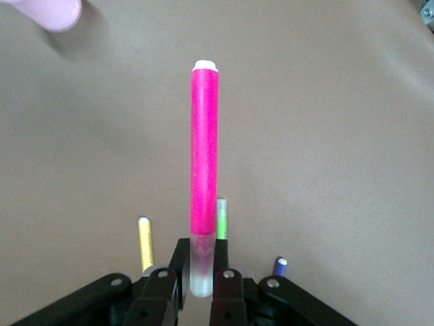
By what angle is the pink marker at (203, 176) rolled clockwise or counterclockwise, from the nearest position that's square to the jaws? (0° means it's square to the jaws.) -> 3° CW
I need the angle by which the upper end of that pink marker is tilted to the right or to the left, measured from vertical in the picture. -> 1° right
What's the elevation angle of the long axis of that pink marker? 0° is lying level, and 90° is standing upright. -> 5°
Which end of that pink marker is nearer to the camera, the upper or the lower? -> upper
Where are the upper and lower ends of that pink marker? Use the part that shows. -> (206, 60) and (201, 297)
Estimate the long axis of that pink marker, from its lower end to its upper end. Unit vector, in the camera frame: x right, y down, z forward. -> (0.03, -0.98, -0.18)
